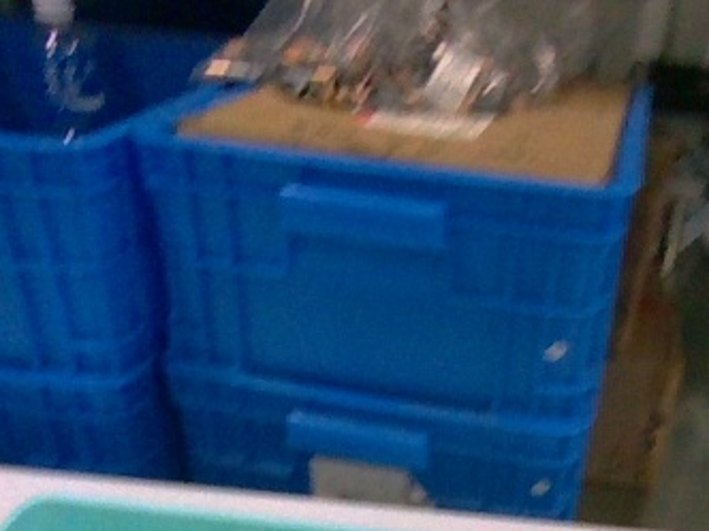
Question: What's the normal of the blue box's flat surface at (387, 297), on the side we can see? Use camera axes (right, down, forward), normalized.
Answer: x=-0.28, y=0.33, z=-0.90

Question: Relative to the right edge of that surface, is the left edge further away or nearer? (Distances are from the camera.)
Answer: Further away

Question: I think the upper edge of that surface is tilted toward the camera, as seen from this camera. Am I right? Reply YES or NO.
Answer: YES

